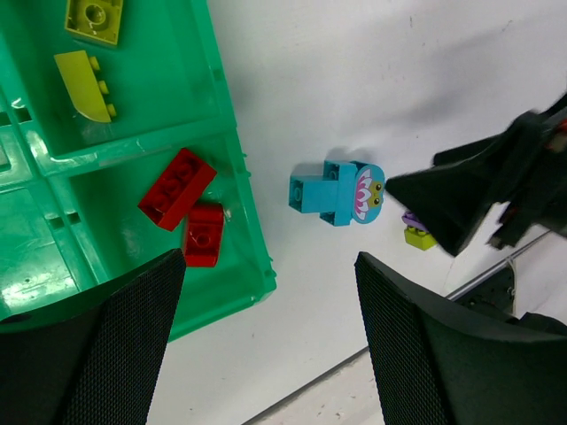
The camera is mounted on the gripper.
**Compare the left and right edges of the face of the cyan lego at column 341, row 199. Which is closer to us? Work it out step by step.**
Normal (right, down, forward): x=0.40, y=0.25, z=-0.88
Result: the left edge

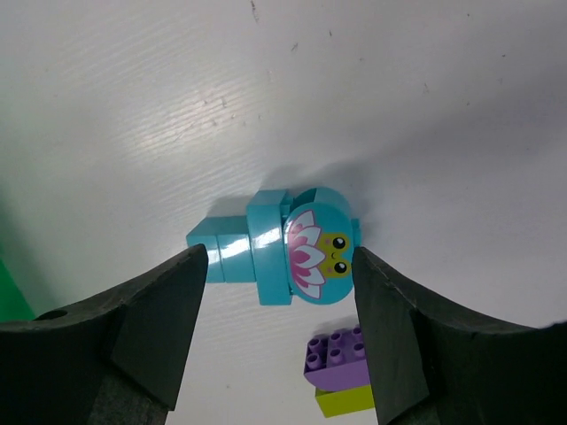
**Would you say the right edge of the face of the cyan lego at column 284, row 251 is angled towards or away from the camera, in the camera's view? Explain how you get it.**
Normal (right, down, forward): x=-0.15, y=0.30, z=-0.94
Result: towards the camera

